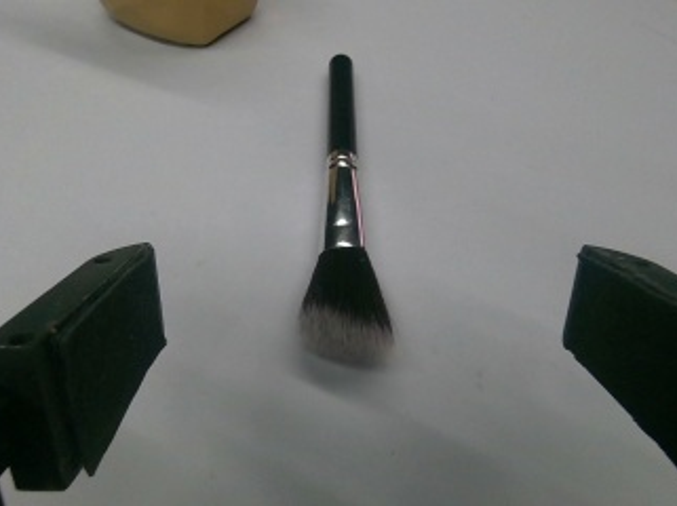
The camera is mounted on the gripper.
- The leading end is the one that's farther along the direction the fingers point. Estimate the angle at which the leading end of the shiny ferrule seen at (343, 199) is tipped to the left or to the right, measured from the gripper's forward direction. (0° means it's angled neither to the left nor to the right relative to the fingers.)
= 0 degrees.
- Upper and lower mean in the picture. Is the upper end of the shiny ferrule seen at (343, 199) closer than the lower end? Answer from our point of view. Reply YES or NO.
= NO
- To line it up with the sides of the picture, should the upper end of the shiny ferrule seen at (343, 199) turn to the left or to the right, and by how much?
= Turn it 2 degrees right.
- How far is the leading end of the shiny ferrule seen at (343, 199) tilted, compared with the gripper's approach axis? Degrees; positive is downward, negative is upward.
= -34
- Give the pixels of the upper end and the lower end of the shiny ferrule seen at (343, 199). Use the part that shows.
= (341, 150) and (345, 247)
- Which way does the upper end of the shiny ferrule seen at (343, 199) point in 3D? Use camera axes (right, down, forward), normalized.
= x=-0.02, y=-0.79, z=0.62
